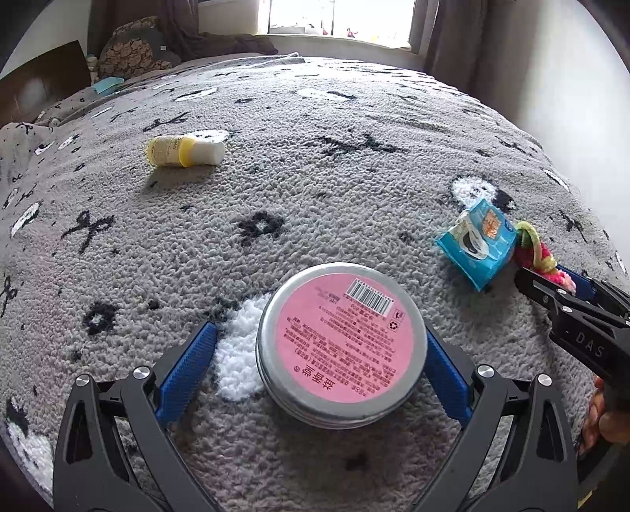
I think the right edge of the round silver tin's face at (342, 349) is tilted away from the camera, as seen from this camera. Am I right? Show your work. Normal (right, down, forward): (0.08, -0.58, -0.81)
Result: yes
